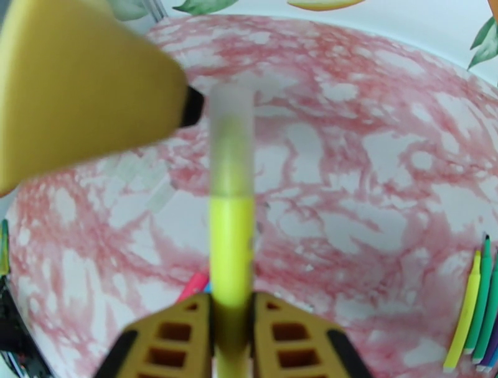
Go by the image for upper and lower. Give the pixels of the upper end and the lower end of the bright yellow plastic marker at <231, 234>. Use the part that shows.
<233, 84> and <230, 377>
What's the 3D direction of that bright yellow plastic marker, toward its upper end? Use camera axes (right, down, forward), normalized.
x=0.01, y=-1.00, z=0.00
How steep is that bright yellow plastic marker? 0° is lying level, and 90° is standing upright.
26 deg
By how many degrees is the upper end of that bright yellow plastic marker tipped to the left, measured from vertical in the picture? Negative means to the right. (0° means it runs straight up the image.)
0
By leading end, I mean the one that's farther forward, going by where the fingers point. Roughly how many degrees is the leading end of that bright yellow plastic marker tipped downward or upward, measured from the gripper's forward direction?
Upward by 61 deg
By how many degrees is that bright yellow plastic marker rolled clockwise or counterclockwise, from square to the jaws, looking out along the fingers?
Clockwise by 1 deg
